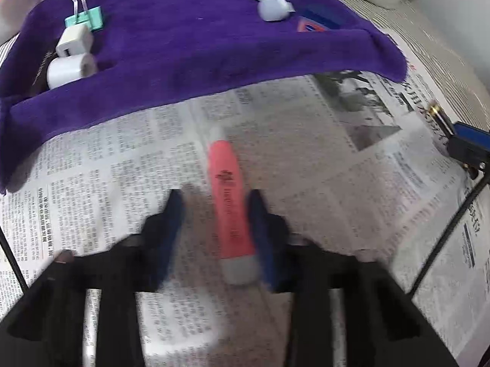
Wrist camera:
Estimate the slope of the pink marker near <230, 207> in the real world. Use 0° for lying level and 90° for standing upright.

2°

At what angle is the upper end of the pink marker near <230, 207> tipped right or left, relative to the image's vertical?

Left by 9°

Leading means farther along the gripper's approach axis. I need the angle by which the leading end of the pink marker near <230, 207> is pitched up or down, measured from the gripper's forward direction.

Up by 45°

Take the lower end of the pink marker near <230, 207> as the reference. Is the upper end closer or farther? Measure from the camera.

Farther

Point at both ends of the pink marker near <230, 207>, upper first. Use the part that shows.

<218, 129> and <242, 284>

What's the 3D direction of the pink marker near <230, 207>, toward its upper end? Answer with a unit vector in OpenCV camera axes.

x=-0.18, y=-0.94, z=0.30

